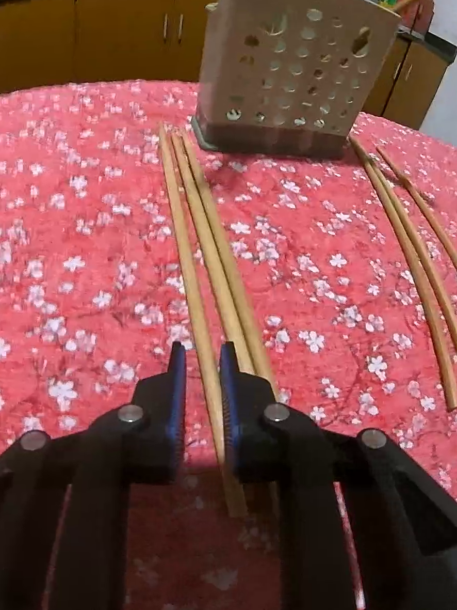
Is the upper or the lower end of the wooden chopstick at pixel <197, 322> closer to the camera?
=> Lower
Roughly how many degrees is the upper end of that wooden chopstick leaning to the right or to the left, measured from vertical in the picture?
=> 11 degrees left
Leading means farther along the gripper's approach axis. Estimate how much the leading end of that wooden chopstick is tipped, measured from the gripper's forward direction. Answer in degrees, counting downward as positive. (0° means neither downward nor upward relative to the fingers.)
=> -40
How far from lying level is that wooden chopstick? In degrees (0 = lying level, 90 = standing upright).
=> 0 degrees
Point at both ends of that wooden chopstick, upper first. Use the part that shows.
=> <162, 124> and <236, 517>
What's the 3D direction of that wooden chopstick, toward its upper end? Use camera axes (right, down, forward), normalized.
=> (-0.21, -0.86, 0.47)
